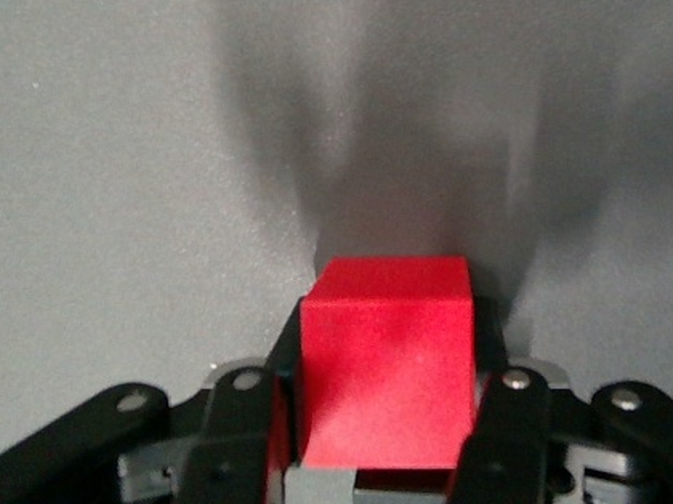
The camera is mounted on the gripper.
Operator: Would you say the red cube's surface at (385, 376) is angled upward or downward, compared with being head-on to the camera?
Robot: downward
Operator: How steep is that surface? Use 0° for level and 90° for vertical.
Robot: 18 degrees
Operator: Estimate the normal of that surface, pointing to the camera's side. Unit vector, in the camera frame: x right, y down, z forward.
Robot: x=-0.10, y=0.22, z=-0.97
